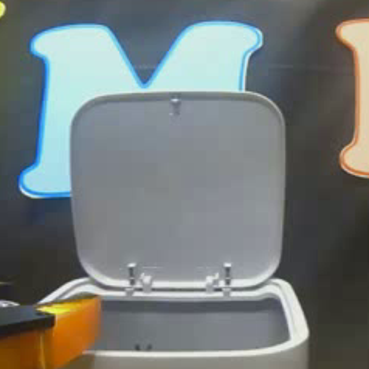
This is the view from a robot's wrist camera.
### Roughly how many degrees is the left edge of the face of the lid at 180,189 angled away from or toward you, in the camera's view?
Away by 3 degrees.

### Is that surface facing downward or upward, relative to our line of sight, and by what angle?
Down by 8 degrees.

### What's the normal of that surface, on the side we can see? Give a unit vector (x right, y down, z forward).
[-0.04, 0.12, -0.99]

